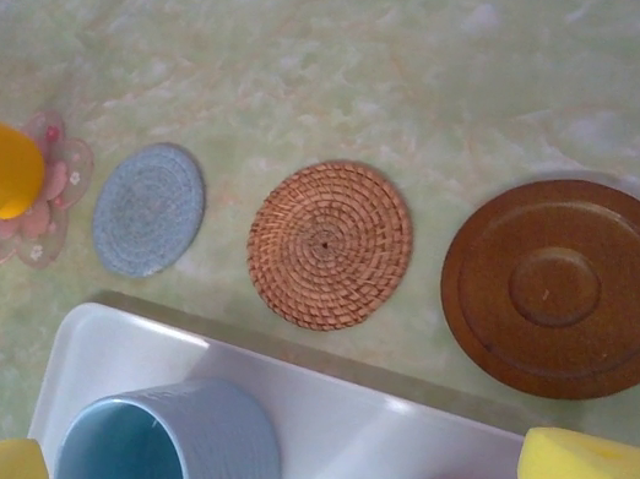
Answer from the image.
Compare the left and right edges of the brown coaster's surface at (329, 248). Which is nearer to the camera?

The right edge.

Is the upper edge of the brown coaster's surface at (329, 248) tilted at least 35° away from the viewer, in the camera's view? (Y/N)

N

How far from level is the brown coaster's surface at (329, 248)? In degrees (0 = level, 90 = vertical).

0°.

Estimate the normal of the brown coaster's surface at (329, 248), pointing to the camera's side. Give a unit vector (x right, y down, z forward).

[-0.35, -0.24, -0.90]

